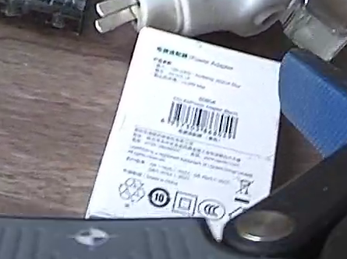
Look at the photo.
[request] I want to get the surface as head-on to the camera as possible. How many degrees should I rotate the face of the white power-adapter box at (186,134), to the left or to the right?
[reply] turn it 15 degrees left
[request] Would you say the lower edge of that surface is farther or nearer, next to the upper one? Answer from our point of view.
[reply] nearer
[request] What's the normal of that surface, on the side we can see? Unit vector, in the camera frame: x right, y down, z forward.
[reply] (0.22, -0.39, -0.90)
